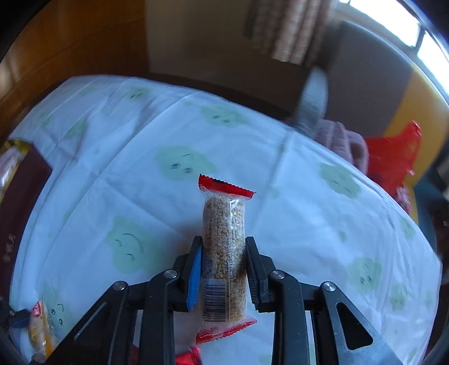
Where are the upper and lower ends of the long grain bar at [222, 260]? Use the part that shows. [223, 174] and [222, 344]
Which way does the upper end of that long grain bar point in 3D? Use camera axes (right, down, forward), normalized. [0.00, -0.83, 0.56]
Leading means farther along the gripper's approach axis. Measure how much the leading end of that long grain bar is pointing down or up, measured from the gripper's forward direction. Up by 46 degrees.
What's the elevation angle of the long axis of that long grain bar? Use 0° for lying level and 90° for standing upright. 2 degrees.
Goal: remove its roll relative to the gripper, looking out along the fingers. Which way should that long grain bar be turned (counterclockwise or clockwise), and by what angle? 0 degrees.
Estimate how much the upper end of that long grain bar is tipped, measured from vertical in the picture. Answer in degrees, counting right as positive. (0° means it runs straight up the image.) 0
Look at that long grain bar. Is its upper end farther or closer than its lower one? Farther.
